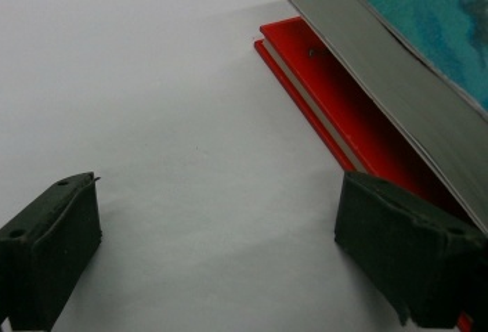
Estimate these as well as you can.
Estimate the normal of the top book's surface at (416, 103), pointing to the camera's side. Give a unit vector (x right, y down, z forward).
[-0.89, 0.26, -0.38]
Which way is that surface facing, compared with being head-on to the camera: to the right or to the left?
To the left.
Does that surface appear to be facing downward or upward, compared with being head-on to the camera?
Downward.
